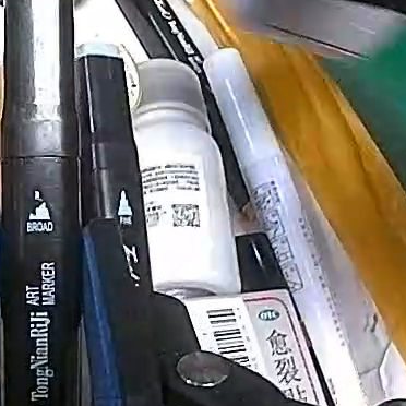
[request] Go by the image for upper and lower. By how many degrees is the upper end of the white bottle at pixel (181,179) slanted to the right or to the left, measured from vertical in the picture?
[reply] 8° to the left.
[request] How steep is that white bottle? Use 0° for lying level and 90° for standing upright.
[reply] 3°.
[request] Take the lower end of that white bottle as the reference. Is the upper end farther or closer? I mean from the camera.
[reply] Farther.
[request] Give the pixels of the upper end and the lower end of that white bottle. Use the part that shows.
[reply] (162,58) and (198,300)
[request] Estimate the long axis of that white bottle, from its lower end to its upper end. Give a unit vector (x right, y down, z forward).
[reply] [-0.14, -0.80, 0.58]
